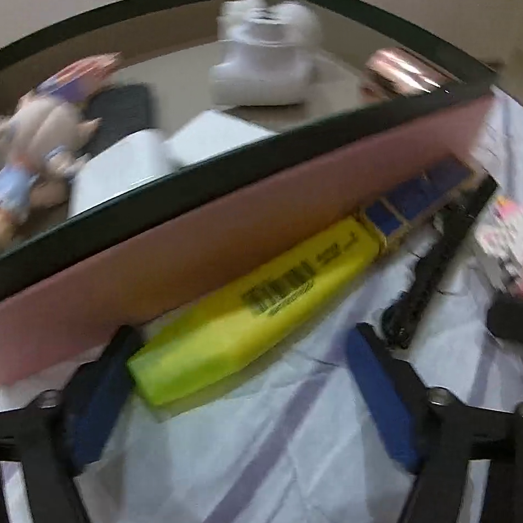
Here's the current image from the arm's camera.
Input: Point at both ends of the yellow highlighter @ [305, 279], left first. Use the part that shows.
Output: [135, 384] and [465, 160]
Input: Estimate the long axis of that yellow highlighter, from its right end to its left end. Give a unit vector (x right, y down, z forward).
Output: [-0.81, 0.49, -0.31]
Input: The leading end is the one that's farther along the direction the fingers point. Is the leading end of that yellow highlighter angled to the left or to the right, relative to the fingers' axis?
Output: Right.
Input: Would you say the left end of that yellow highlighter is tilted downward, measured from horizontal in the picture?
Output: Yes.
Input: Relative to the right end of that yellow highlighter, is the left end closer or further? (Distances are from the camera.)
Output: Closer.
